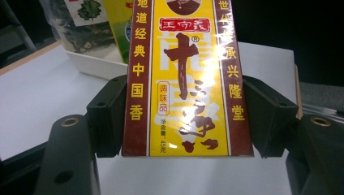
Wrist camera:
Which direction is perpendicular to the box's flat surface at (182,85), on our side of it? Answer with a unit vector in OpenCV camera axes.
[0.04, -0.32, -0.95]
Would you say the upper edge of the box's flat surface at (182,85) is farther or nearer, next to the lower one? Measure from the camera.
farther
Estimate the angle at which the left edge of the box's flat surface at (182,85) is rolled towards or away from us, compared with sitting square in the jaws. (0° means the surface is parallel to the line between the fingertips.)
towards us by 2°
